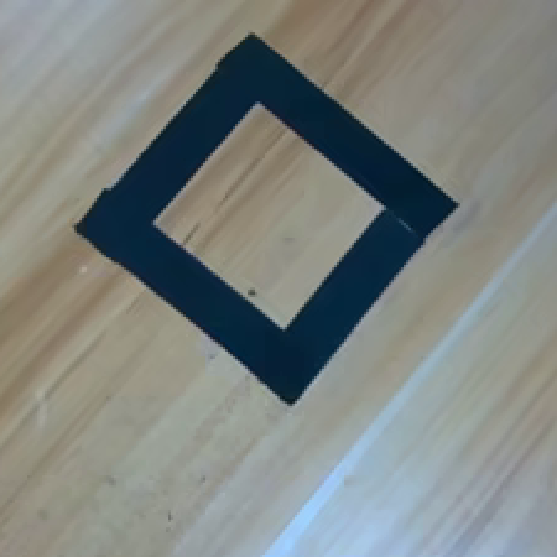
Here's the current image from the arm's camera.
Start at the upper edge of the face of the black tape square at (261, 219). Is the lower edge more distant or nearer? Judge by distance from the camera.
Nearer
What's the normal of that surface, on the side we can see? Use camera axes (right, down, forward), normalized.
[0.08, -0.38, -0.92]
